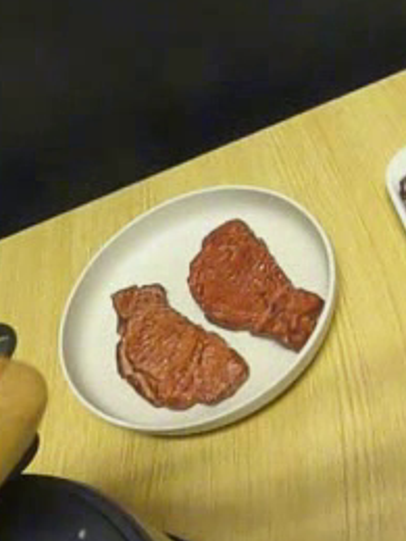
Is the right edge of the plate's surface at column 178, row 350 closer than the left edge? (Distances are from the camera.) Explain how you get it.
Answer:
Normal (right, down, forward): (-0.41, -0.61, -0.68)
Result: yes
